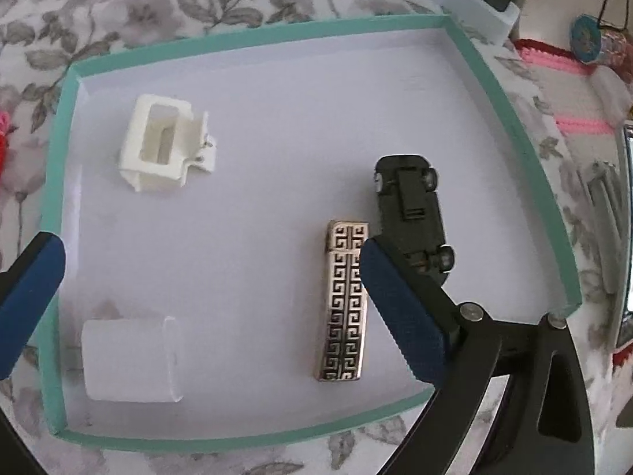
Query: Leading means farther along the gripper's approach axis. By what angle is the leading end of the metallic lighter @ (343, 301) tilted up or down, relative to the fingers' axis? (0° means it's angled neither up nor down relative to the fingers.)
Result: Up by 44 degrees
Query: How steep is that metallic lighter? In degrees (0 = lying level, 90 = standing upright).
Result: 2 degrees
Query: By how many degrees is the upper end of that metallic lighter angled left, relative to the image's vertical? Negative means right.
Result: 0
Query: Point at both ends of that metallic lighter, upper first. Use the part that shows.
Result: (340, 220) and (341, 381)
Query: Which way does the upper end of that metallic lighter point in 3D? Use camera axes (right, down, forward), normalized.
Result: [-0.05, -0.97, 0.24]
